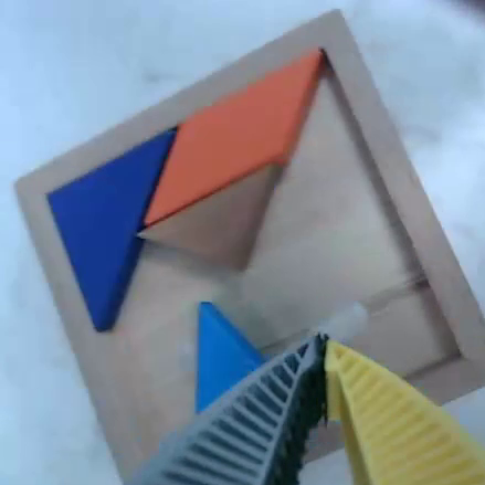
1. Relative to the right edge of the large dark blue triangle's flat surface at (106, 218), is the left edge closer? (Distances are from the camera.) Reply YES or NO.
NO
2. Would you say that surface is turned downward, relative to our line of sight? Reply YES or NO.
NO
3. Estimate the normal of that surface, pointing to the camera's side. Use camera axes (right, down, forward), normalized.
(-0.36, -0.13, -0.92)
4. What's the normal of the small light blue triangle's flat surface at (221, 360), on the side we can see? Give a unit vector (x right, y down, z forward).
(-0.42, -0.17, -0.89)
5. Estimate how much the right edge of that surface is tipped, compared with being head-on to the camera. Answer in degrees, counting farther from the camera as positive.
-27
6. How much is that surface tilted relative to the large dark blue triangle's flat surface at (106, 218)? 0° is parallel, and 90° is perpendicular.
5°
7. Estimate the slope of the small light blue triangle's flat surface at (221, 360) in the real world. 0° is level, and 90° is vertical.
5°
